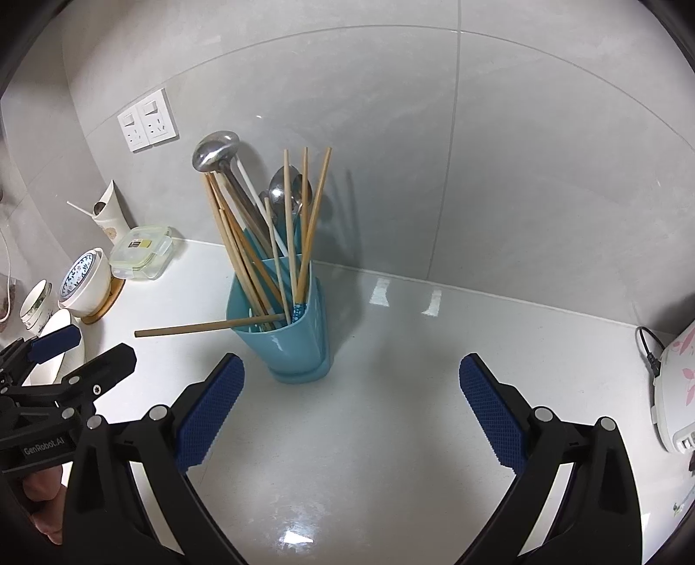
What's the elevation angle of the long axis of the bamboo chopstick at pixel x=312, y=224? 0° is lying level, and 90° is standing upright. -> 40 degrees.
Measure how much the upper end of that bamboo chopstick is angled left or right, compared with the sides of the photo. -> Right by 11 degrees.
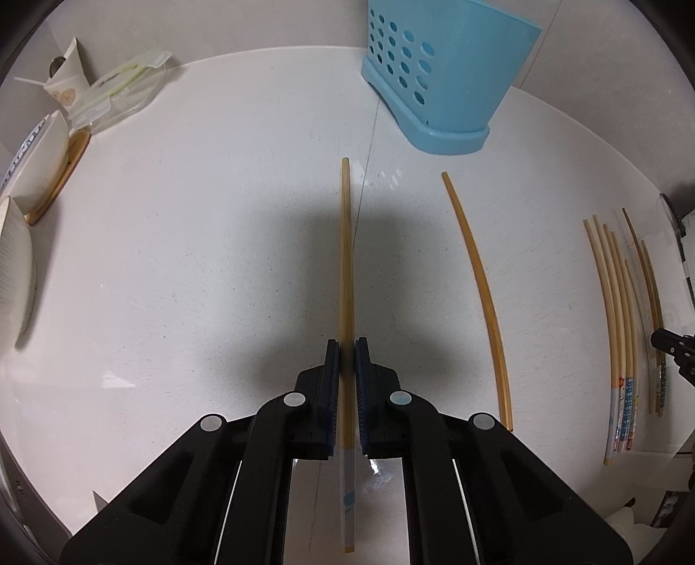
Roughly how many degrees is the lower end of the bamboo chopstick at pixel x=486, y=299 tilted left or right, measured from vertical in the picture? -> Right by 14 degrees.
